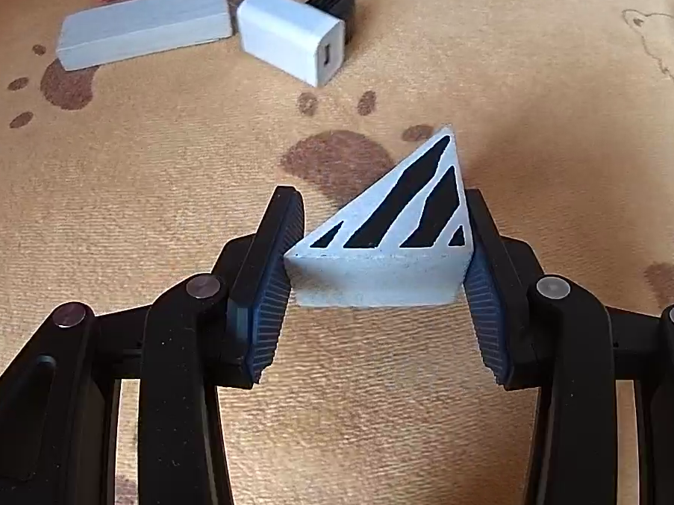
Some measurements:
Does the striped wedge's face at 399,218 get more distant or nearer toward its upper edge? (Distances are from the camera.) More distant
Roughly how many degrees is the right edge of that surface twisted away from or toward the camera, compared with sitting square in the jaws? Away by 1 degree
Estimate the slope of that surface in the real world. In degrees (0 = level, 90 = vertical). 3 degrees
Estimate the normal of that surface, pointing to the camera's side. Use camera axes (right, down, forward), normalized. x=-0.04, y=-0.41, z=-0.91
